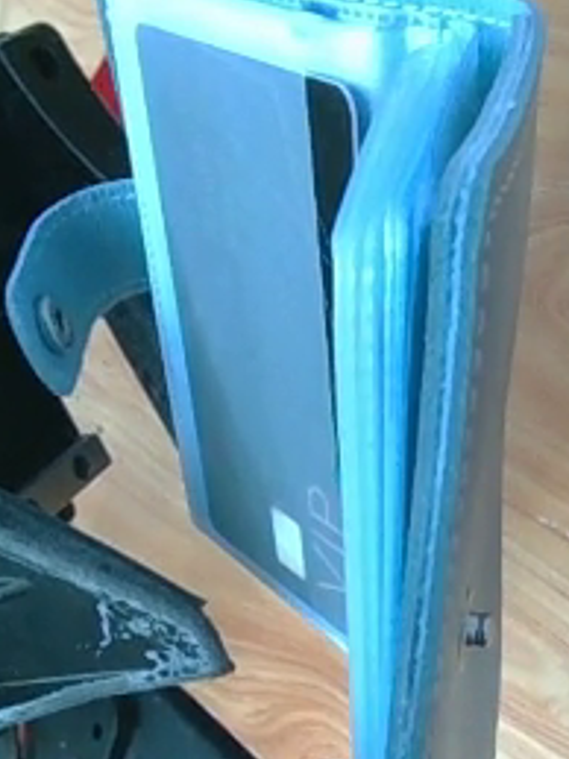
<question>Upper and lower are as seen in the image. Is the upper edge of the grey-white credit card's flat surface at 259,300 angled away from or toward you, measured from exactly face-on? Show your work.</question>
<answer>Normal (right, down, forward): (-0.81, 0.31, -0.50)
Result: Toward</answer>
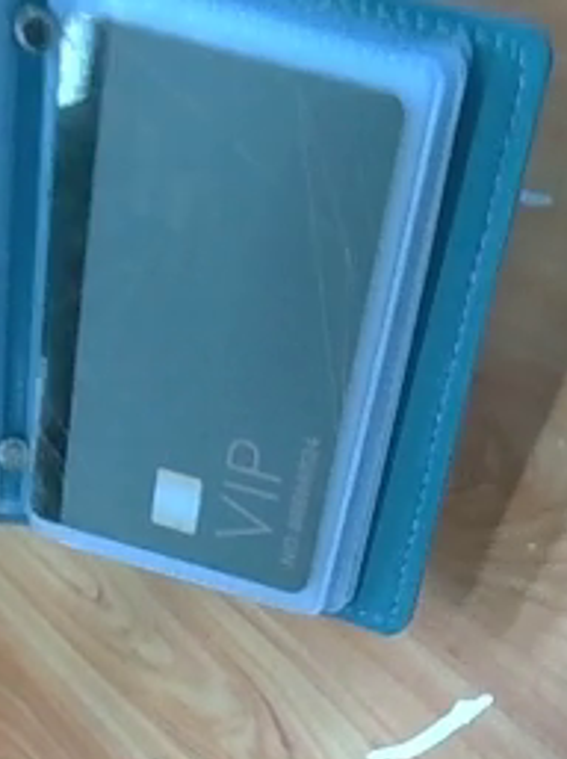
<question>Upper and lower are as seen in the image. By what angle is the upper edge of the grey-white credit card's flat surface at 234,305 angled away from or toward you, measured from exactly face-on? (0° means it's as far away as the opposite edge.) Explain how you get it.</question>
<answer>Normal (right, down, forward): (-0.26, 0.28, -0.92)
Result: 14° toward</answer>
